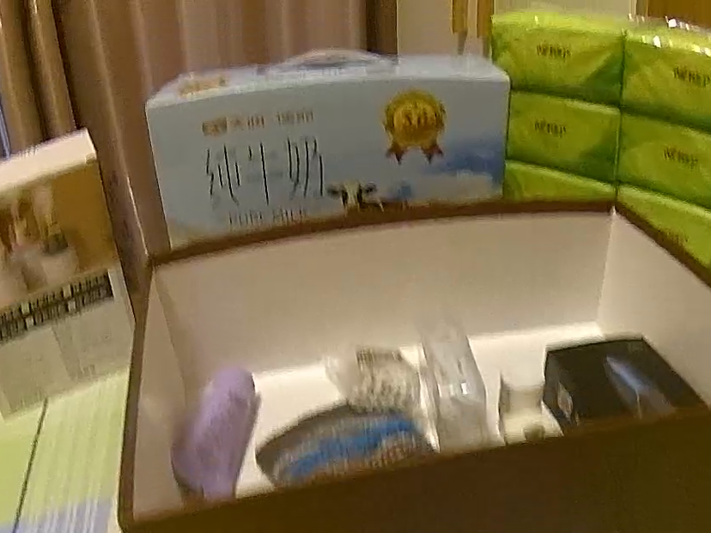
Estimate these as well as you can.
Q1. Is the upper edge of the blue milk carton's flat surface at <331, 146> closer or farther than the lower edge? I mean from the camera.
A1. closer

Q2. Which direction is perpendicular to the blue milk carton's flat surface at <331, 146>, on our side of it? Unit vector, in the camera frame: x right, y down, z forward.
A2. (0.03, 0.42, -0.91)

